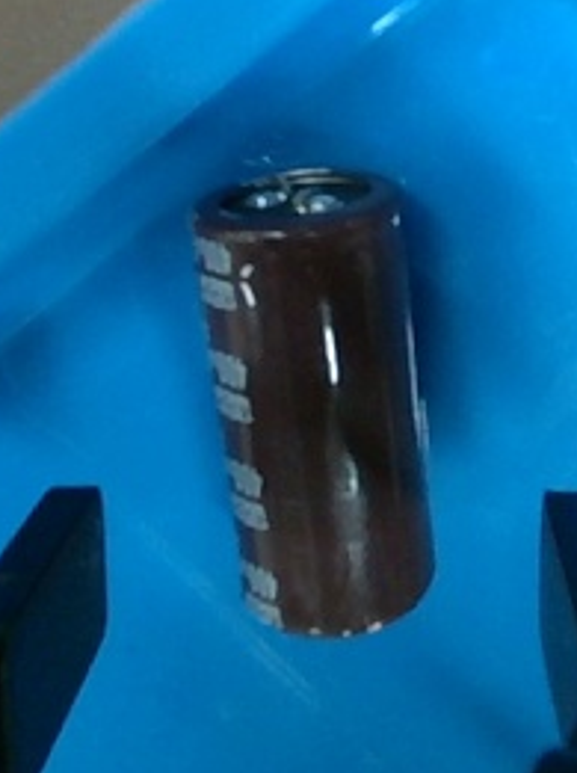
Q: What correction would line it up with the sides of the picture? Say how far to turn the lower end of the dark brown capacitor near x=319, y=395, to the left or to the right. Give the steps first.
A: Ends: lower x=349, y=636; upper x=292, y=170
Result: turn it 7 deg left
